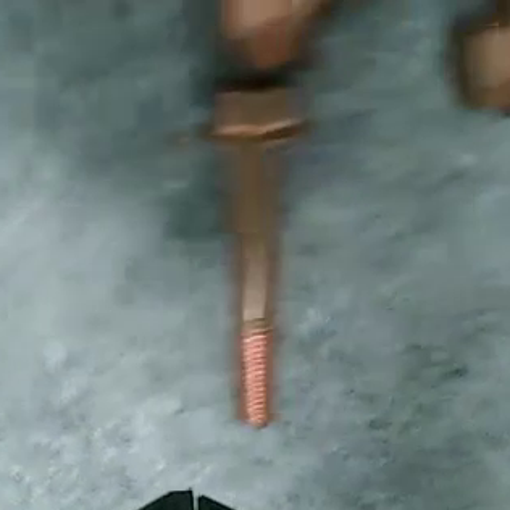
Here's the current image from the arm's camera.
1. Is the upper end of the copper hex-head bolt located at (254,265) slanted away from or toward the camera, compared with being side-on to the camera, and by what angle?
Toward the camera by 28 deg
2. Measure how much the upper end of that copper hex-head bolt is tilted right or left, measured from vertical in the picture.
Left by 1 deg
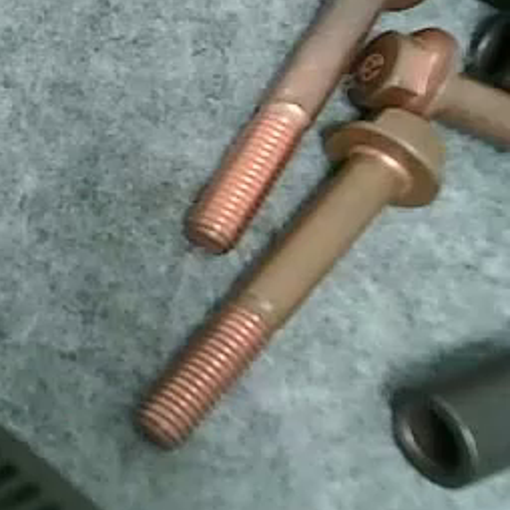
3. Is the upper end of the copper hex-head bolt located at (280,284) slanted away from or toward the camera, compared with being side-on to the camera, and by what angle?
Away from the camera by 25 deg
